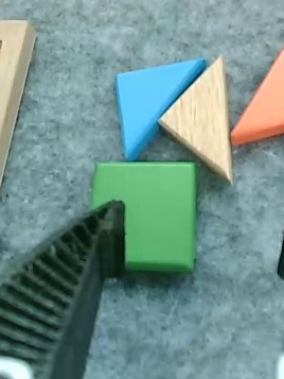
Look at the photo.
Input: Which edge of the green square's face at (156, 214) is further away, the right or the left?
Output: the left edge
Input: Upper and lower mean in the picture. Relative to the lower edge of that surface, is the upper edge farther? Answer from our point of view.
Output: yes
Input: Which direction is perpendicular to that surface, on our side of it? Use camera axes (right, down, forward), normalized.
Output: x=-0.20, y=-0.28, z=-0.94
